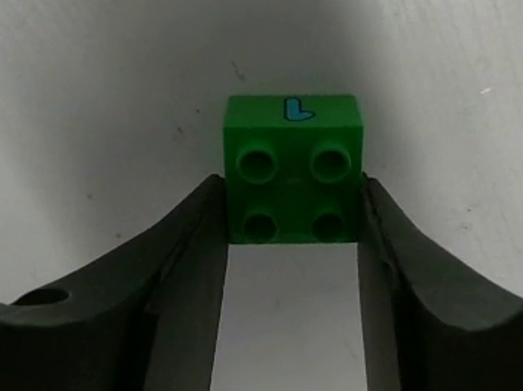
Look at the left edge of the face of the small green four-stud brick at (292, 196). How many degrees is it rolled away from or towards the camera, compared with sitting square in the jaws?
3 degrees towards
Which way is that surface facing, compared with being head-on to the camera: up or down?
Down
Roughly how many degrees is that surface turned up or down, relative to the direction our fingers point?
29 degrees up
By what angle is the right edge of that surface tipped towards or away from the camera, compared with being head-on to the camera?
0 degrees
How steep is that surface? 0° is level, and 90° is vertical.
2 degrees
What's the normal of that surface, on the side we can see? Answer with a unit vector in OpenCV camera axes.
x=-0.04, y=0.47, z=-0.88
